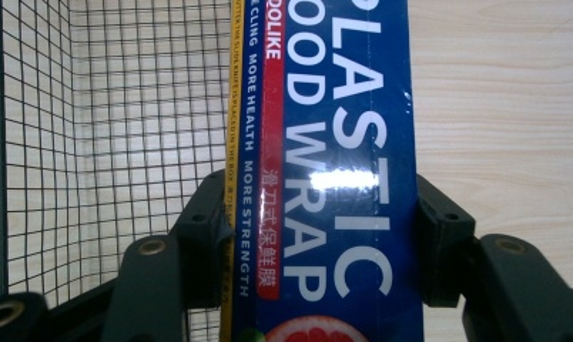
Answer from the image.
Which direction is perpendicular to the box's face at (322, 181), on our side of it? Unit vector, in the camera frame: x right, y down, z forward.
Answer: x=0.15, y=-0.17, z=-0.97
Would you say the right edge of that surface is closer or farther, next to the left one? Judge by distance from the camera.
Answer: Farther
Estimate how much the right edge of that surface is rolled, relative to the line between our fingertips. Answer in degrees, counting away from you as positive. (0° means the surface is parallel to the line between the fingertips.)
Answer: 8
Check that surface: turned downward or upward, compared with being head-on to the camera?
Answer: Up
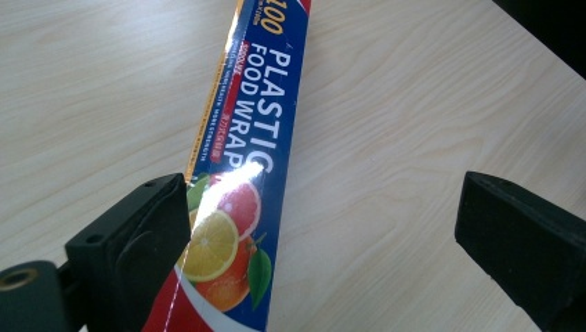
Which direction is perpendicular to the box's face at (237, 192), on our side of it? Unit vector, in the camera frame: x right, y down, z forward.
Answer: x=0.26, y=-0.39, z=-0.89
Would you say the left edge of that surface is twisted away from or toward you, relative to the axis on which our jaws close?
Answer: Toward
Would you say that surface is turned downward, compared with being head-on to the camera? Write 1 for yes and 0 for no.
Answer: 0
